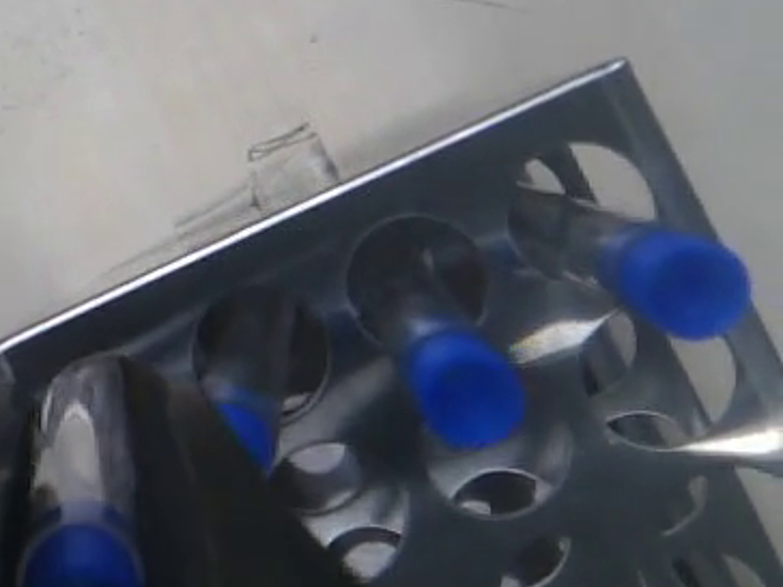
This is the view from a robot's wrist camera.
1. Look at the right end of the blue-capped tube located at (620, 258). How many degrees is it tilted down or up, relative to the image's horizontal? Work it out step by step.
Ends: right (744, 313); left (507, 208)
Result: Down by 24°.
